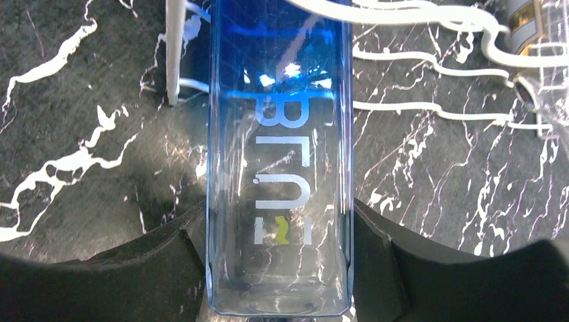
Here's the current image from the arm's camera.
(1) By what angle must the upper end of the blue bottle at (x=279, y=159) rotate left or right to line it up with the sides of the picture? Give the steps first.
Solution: Ends: upper (x=280, y=0); lower (x=279, y=316)
Result: 0°
